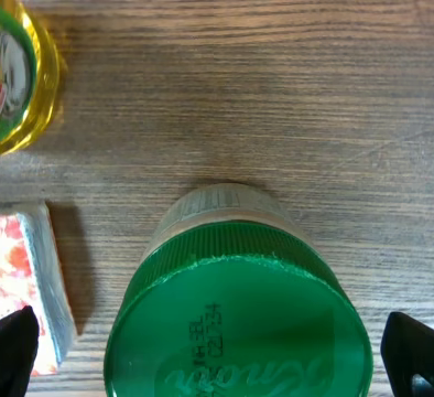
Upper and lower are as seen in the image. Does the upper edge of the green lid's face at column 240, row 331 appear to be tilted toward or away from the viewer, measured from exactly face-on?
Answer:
toward
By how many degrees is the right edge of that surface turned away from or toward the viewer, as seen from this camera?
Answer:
4 degrees away
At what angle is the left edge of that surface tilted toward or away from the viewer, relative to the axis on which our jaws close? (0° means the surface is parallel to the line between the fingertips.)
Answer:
1 degree away
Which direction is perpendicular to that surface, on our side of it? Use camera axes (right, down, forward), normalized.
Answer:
(0.00, 0.18, -0.98)
